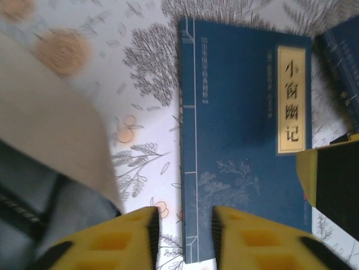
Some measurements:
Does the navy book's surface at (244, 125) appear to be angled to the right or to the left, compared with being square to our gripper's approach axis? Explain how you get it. Normal (right, down, forward): (0.28, 0.01, -0.96)
Fingers: (0.01, -0.43, 0.90)
Result: right
